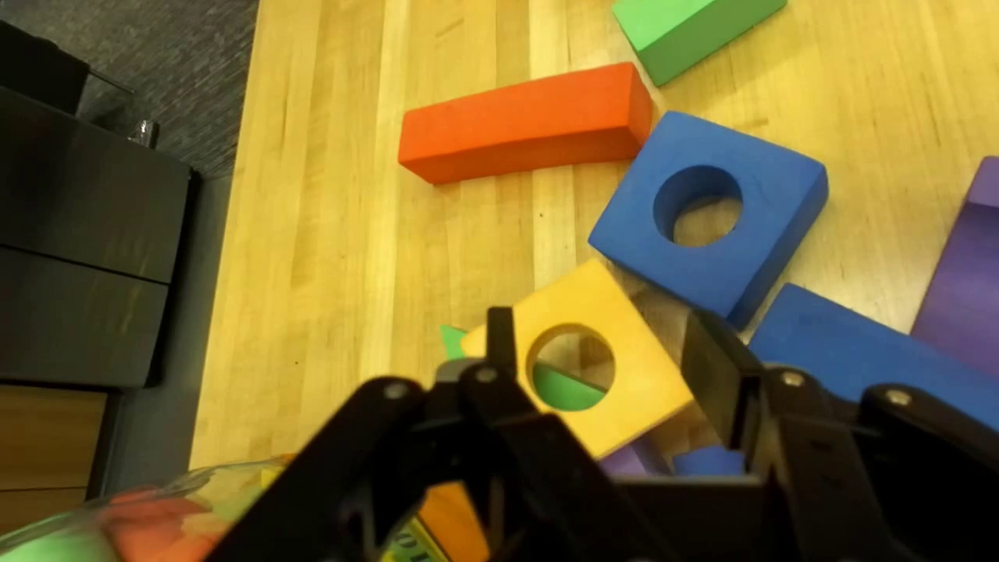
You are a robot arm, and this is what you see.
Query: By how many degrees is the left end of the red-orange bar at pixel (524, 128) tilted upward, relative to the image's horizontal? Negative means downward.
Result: -11
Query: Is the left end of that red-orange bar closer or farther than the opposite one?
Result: farther
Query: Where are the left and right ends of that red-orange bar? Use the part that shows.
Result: (396, 152) and (657, 102)
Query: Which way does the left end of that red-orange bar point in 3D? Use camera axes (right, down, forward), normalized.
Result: [-0.86, 0.03, 0.52]
